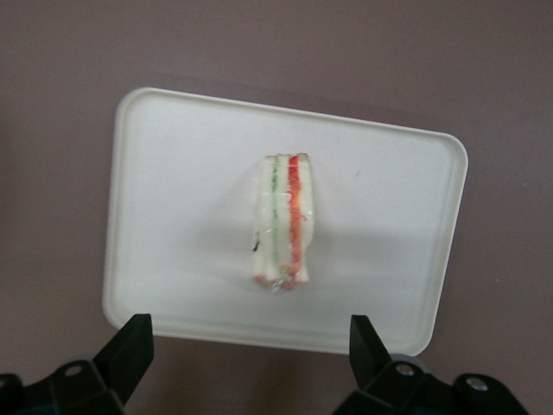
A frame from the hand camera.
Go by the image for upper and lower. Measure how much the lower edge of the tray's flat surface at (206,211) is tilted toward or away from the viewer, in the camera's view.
Away from the viewer by 8 degrees.
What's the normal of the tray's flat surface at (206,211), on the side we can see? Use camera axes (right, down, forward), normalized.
(0.05, 0.12, -0.99)
